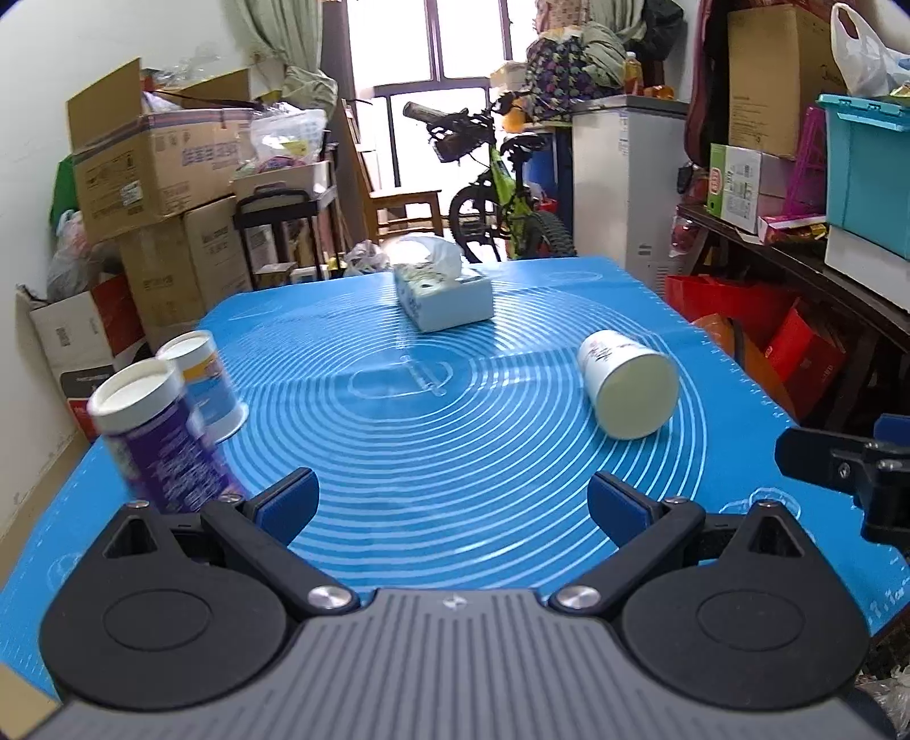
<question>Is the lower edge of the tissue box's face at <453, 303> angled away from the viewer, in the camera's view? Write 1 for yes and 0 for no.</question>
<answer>1</answer>
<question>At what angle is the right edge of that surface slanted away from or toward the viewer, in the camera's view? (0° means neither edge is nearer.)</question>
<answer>away by 20 degrees</answer>
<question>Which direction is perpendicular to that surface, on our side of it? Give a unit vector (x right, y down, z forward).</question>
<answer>[0.33, 0.41, -0.85]</answer>
